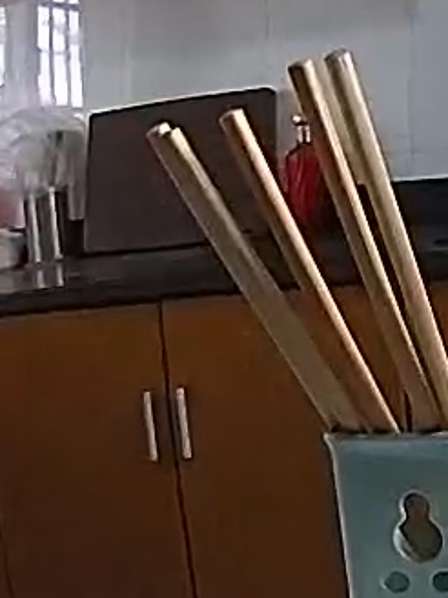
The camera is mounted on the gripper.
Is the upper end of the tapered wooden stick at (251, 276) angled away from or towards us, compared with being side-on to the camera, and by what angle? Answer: towards us by 15 degrees
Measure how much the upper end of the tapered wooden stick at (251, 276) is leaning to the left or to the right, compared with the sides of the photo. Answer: to the left by 32 degrees
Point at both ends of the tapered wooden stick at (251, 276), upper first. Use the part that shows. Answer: (157, 123) and (348, 428)
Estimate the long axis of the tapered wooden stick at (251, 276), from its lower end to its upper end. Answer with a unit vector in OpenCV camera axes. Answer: (-0.54, -0.81, -0.25)
